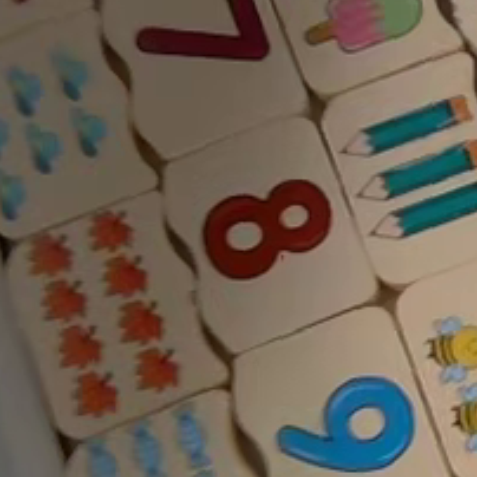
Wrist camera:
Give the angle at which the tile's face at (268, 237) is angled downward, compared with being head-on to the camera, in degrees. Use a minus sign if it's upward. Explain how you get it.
Normal (right, down, forward): x=-0.35, y=-0.35, z=-0.87
Result: -22

